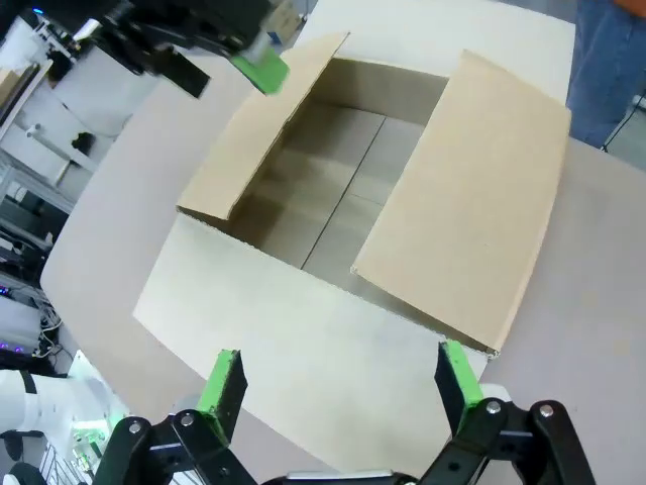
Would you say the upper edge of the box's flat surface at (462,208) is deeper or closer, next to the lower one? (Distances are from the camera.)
Deeper.

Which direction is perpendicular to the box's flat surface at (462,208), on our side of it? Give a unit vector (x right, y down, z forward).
(-0.06, -0.24, -0.97)

